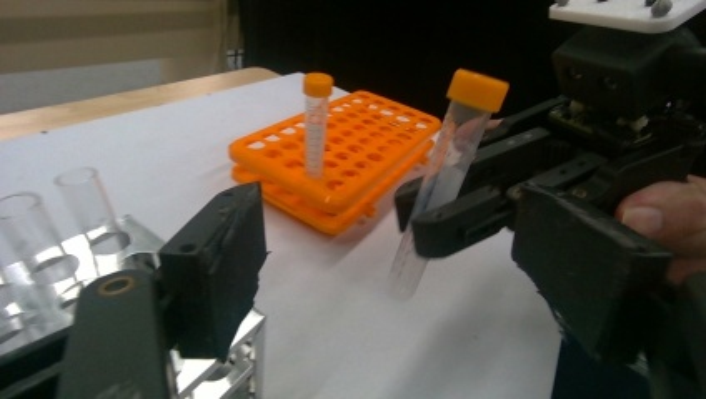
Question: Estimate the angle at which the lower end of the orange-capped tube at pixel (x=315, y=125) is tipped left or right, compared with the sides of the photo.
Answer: Left by 2 deg

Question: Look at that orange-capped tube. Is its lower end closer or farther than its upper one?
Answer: Farther

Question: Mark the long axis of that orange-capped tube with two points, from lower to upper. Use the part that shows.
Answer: (x=313, y=176) and (x=318, y=72)

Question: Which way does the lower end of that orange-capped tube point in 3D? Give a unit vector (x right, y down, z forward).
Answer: (-0.10, 0.77, 0.64)

